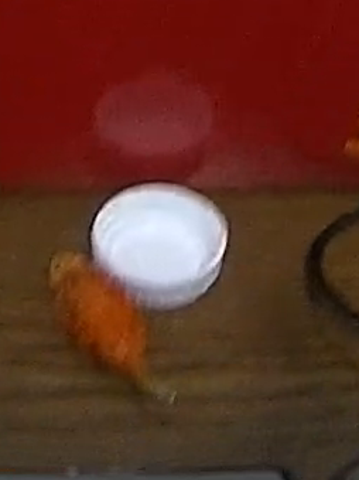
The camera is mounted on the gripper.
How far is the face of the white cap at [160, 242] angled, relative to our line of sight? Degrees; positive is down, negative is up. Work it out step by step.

Normal (right, down, forward): x=0.08, y=-0.61, z=-0.79
Result: -37

